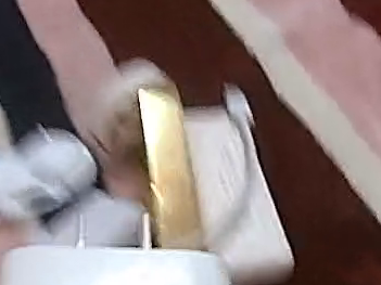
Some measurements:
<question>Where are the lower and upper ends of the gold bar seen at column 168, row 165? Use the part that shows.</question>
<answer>column 179, row 252 and column 157, row 79</answer>
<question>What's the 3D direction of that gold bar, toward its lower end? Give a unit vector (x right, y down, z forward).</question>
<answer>(0.13, 0.91, -0.38)</answer>
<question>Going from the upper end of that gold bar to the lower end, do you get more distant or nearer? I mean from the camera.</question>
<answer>nearer</answer>
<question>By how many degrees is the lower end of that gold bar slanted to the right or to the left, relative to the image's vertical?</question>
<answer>right by 7°</answer>
